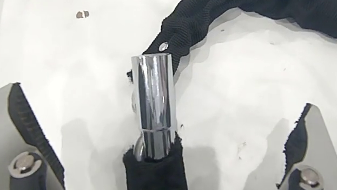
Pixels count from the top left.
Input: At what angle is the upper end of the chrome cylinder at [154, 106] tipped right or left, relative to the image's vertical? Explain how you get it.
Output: Ends: upper [150, 53]; lower [159, 159]
Result: 4° left
